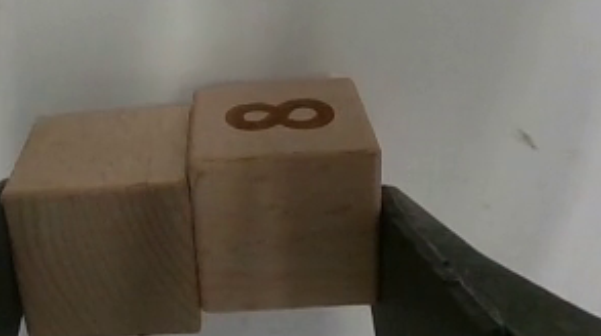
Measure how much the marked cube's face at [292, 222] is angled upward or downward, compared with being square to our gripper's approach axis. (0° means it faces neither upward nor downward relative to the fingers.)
up by 30°

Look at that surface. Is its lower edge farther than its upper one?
yes

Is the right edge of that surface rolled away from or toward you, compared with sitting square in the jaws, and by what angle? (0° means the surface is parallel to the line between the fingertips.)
0°

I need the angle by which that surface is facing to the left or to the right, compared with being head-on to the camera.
right by 4°

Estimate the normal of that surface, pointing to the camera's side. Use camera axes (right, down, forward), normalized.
[0.07, 0.42, -0.91]

